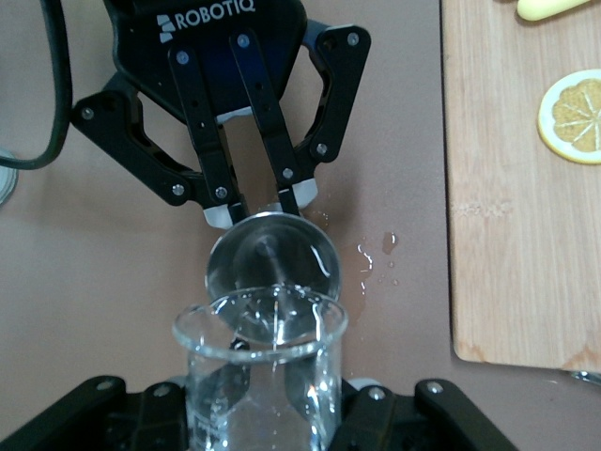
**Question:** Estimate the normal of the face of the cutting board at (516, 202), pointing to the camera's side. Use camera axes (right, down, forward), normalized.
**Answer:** (-0.31, -0.20, -0.93)

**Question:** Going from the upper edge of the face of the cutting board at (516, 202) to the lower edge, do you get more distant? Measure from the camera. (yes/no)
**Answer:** No

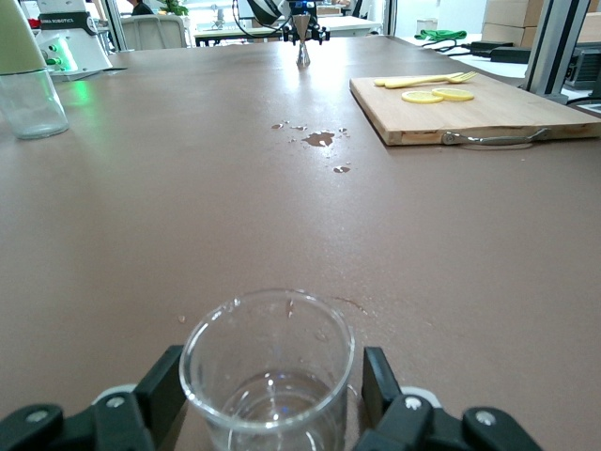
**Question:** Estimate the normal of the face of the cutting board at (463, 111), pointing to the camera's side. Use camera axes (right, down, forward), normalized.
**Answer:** (-0.05, -0.85, -0.53)

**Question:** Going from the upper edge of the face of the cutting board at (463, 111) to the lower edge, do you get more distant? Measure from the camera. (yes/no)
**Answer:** No

